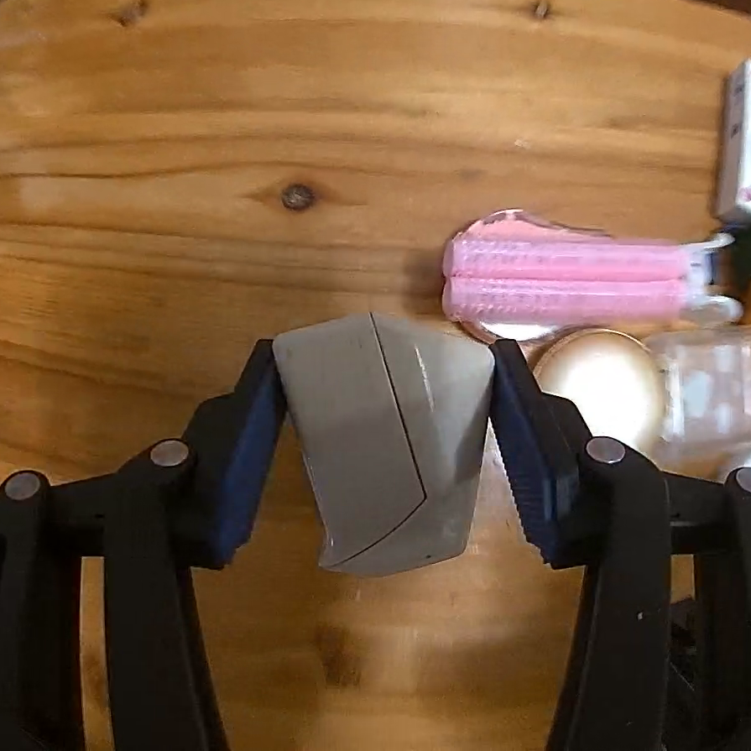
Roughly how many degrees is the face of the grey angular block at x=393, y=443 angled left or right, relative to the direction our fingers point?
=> Right by 5 degrees.
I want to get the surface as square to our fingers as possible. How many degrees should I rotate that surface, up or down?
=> Turn it down by 28 degrees.
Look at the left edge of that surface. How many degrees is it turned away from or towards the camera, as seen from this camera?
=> Towards the camera by 7 degrees.
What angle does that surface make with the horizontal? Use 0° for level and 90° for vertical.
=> 7 degrees.
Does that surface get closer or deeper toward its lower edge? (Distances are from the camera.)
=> Deeper.
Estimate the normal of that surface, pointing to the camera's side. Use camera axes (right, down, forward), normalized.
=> (0.08, 0.08, -0.99)
